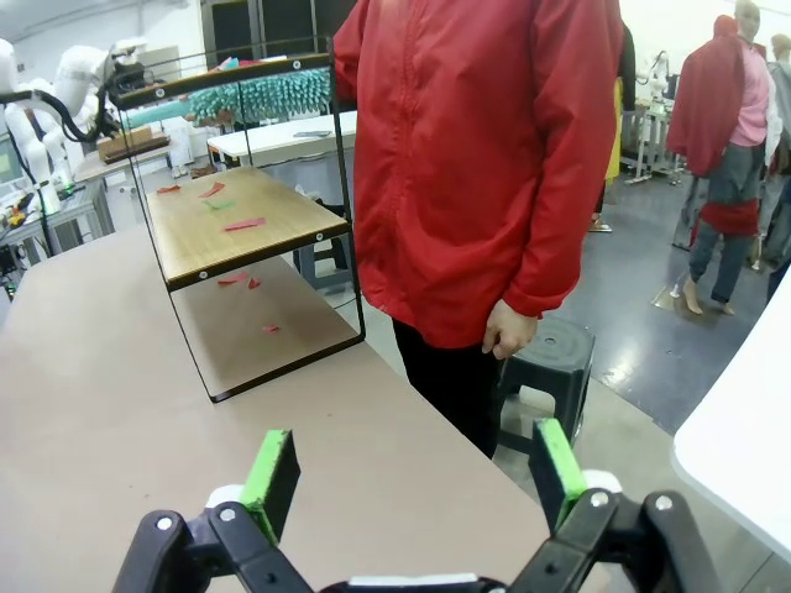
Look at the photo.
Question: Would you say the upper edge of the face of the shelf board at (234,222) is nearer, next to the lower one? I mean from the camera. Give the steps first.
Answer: Normal (right, down, forward): (-0.06, -0.85, -0.53)
Result: no

